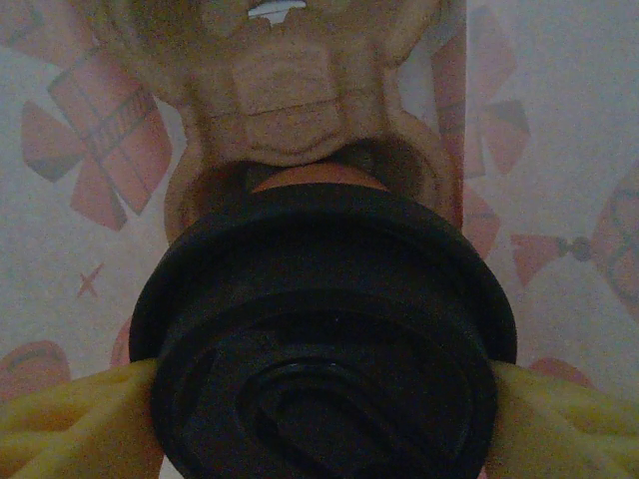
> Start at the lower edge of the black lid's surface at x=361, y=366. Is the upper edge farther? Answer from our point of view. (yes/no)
No.
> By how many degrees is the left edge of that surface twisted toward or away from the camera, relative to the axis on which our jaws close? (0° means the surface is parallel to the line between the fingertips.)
Toward the camera by 1°.
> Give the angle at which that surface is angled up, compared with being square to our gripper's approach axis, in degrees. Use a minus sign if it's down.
8
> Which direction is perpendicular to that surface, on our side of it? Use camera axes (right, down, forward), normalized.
(0.00, 0.32, -0.95)
